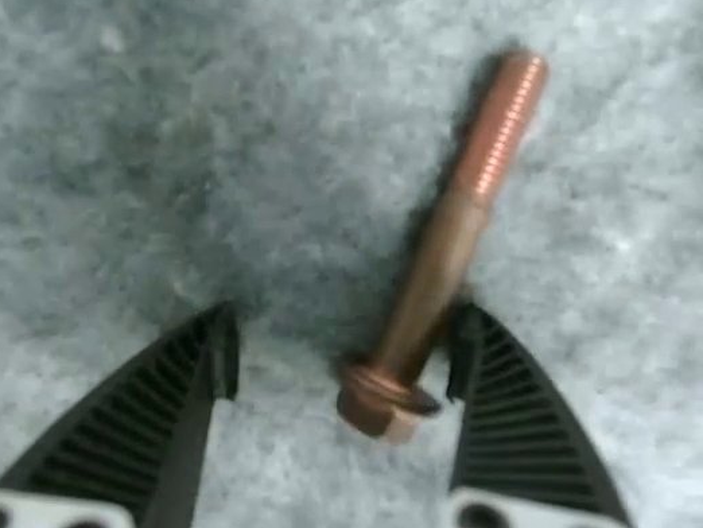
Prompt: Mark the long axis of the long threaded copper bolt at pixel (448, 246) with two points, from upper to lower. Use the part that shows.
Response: (533, 53) and (366, 433)

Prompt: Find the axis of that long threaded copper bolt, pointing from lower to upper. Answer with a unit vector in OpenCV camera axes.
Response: (0.40, -0.91, -0.09)

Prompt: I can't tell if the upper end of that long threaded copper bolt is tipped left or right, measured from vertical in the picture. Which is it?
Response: right

